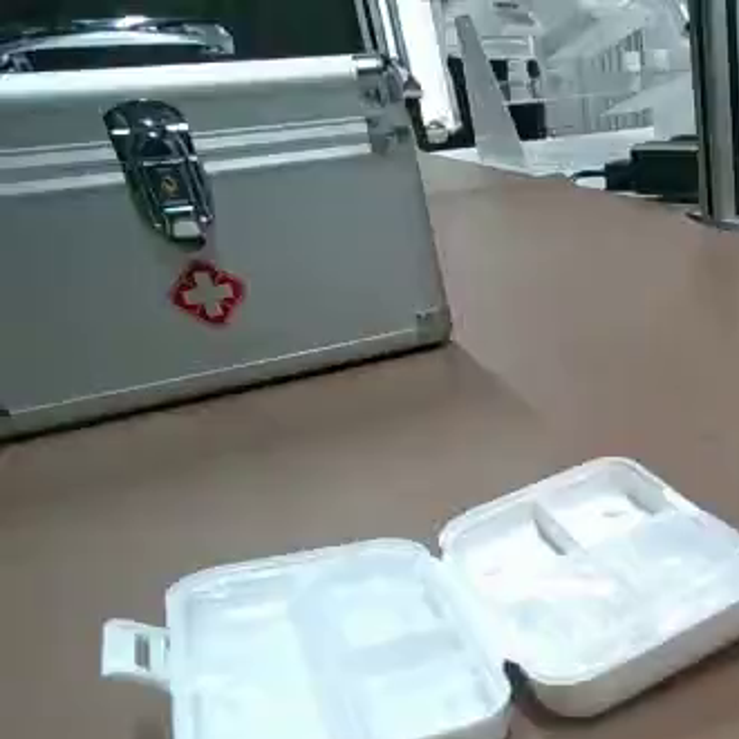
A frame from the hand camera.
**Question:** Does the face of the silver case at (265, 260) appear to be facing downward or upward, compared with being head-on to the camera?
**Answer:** down

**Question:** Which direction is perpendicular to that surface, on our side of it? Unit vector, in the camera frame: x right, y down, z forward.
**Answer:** (0.21, 0.25, -0.95)

